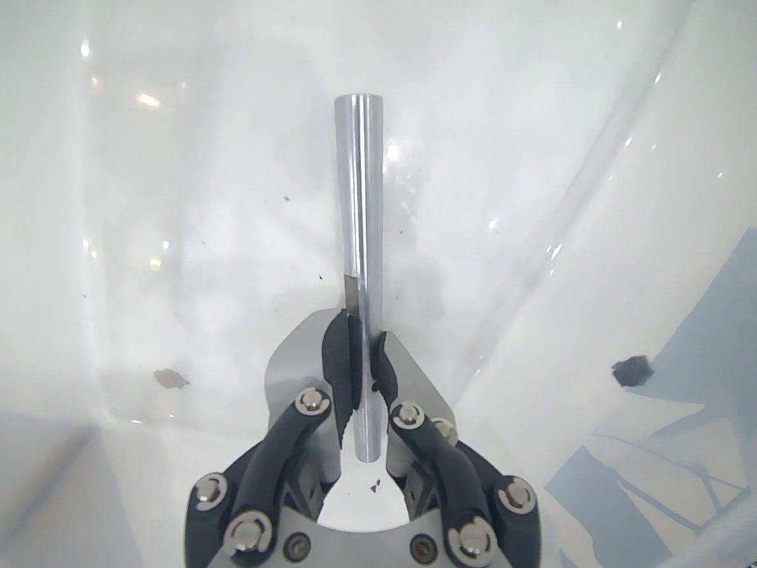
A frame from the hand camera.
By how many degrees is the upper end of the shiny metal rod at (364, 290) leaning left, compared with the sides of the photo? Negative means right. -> 2
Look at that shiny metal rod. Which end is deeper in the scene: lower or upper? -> Lower.
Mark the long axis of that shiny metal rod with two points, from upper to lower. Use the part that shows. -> (359, 93) and (369, 461)
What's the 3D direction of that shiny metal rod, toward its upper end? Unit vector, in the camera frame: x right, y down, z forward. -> x=-0.02, y=-0.97, z=-0.26
